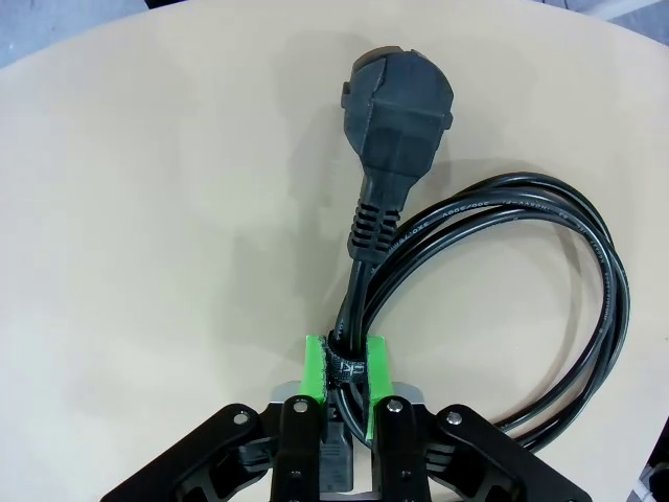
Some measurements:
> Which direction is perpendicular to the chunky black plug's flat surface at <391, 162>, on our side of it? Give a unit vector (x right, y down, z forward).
(0.01, 0.49, -0.87)
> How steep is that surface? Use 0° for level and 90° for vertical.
14°
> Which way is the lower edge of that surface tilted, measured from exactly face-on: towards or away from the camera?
away
